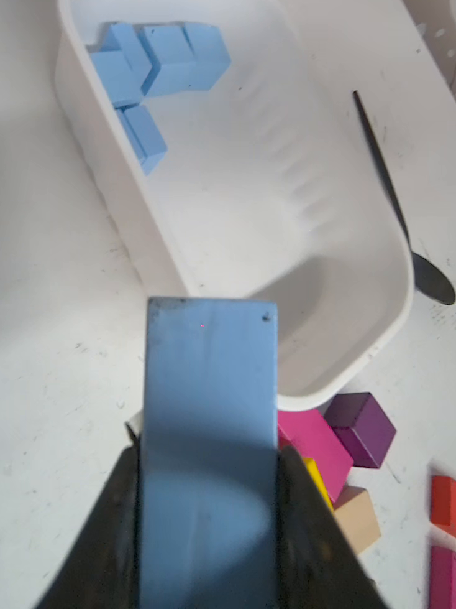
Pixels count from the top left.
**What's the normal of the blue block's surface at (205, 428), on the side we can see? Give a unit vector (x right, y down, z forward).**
(0.09, -0.02, -1.00)

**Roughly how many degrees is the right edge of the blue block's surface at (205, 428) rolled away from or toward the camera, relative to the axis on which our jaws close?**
Away from the camera by 3 degrees

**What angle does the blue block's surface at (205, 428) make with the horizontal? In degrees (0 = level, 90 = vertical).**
30 degrees

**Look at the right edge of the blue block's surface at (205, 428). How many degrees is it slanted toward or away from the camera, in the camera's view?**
Away from the camera by 3 degrees

